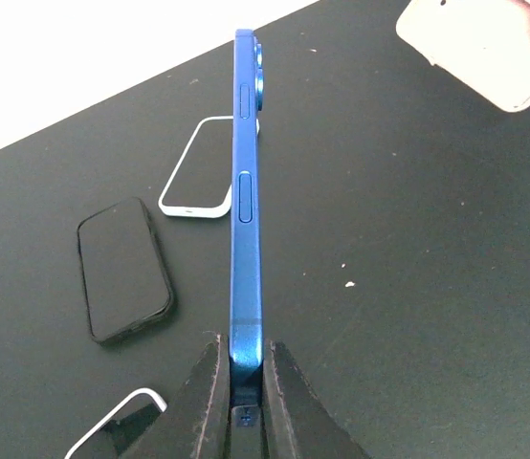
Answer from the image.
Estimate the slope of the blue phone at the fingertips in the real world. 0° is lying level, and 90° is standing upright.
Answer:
8 degrees
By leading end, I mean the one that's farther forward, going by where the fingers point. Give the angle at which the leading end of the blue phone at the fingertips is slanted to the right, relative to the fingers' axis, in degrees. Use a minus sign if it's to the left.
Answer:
0
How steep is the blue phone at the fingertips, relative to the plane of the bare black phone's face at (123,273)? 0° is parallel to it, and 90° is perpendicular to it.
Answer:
7 degrees
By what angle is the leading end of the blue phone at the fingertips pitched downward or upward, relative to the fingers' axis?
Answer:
upward by 33 degrees
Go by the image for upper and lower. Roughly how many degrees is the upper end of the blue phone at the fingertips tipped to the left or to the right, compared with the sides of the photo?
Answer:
0 degrees
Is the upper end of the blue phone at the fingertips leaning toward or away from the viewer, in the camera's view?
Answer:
away from the viewer
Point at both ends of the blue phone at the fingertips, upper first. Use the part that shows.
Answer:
(247,30) and (244,405)
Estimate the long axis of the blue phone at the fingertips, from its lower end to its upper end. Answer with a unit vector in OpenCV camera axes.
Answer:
x=-0.02, y=-0.85, z=0.53
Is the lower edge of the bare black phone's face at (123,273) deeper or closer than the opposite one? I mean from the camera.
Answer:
closer
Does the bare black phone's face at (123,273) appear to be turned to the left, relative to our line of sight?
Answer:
yep
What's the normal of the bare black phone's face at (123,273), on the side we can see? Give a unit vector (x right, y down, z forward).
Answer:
x=-0.19, y=-0.61, z=-0.77
